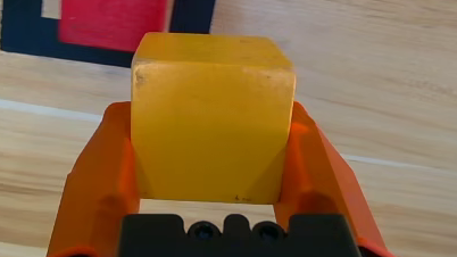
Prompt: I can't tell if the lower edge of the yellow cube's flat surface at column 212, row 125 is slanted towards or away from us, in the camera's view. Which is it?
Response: Away.

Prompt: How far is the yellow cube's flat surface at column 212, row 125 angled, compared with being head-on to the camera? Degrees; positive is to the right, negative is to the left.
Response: 3

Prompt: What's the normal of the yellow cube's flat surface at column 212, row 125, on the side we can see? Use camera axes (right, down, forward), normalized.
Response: [0.08, 0.40, -0.91]

